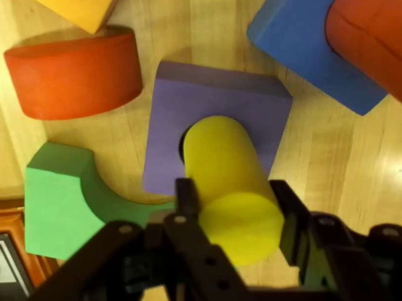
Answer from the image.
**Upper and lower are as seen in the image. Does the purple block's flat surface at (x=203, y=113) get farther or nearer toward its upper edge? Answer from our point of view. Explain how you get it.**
Normal (right, down, forward): x=0.04, y=0.44, z=-0.90
Result: nearer

